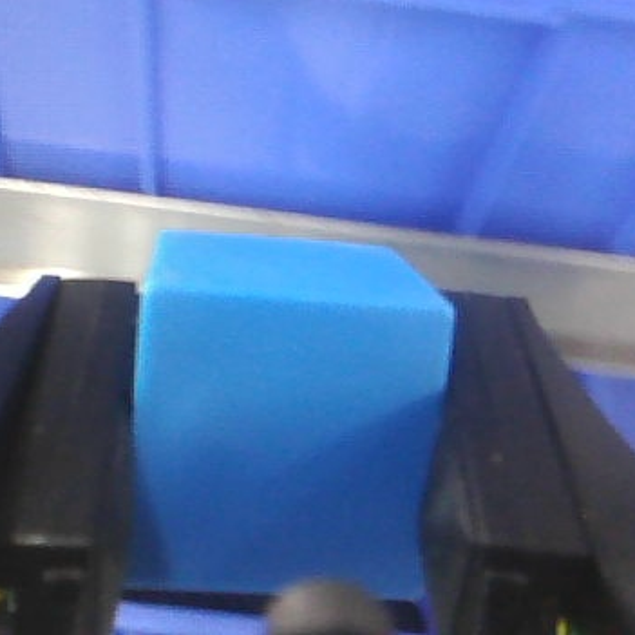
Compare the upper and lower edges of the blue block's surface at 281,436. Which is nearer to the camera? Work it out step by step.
Normal (right, down, forward): x=0.14, y=0.47, z=-0.87
Result: upper
